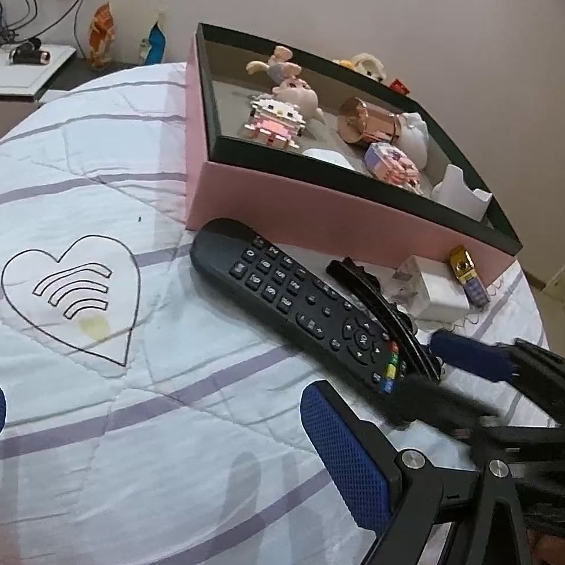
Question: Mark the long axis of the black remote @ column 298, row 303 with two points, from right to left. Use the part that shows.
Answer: column 394, row 377 and column 197, row 233

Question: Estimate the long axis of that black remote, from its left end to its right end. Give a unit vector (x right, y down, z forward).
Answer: (0.82, 0.57, 0.11)

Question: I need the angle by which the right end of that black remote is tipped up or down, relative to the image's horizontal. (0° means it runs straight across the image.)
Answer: Down by 36°.

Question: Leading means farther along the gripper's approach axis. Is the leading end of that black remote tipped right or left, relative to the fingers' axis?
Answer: Left.

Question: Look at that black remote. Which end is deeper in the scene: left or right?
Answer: The right end.

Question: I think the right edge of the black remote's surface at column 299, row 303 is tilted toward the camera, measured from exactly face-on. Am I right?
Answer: No.

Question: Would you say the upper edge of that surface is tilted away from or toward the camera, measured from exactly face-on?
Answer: Away from the camera.

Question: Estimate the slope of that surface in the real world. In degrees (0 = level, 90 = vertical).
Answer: 3°.

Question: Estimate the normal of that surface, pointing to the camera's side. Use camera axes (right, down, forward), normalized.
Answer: (0.47, -0.55, -0.69)

